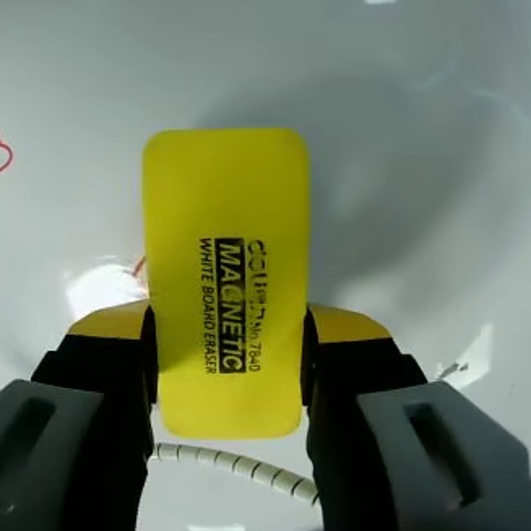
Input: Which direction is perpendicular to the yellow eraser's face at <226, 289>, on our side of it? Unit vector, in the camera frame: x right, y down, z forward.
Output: (0.10, 0.24, -0.97)
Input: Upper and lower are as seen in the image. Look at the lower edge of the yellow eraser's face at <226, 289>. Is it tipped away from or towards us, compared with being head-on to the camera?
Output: Away
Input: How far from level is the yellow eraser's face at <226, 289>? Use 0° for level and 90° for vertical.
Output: 4 degrees
